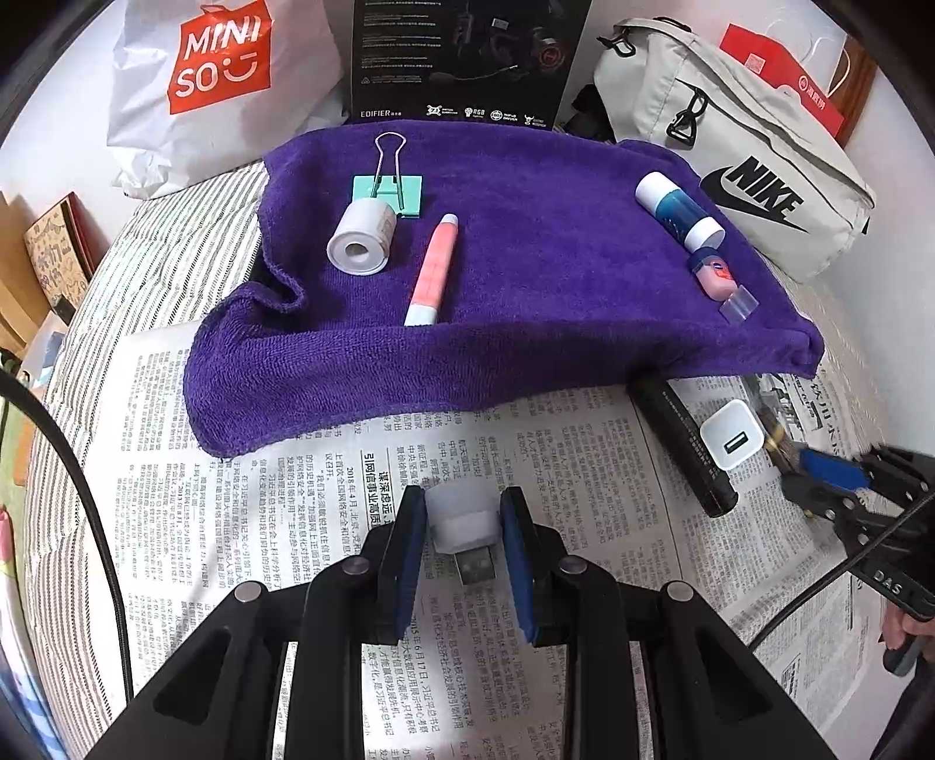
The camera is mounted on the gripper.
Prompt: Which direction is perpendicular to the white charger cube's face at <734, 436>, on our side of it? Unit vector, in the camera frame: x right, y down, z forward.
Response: (-0.76, -0.03, -0.65)

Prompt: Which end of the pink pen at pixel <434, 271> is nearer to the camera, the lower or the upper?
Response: Lower.

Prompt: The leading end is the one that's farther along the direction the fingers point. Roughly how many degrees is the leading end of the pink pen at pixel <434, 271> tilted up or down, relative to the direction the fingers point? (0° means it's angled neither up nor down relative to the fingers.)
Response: 48 deg up.

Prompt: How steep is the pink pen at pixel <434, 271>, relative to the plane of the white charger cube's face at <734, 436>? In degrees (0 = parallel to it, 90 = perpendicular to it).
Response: 24 deg.

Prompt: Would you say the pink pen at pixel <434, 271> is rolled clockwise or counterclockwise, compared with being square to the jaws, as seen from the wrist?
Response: Clockwise.

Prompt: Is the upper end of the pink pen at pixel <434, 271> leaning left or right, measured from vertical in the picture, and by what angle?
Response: 15 deg right.

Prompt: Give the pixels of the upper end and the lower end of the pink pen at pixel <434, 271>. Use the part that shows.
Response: <451, 214> and <419, 329>

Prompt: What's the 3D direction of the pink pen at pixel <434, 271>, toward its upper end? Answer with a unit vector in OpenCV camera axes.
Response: (0.12, -0.85, 0.52)

